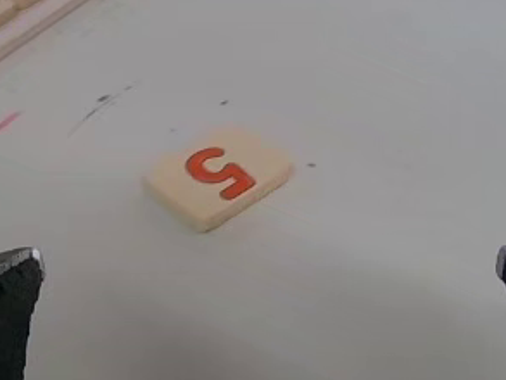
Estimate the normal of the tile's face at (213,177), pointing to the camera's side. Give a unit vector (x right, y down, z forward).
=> x=0.02, y=-0.77, z=-0.64
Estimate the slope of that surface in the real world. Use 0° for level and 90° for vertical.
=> 3°
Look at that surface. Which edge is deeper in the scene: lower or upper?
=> the upper edge
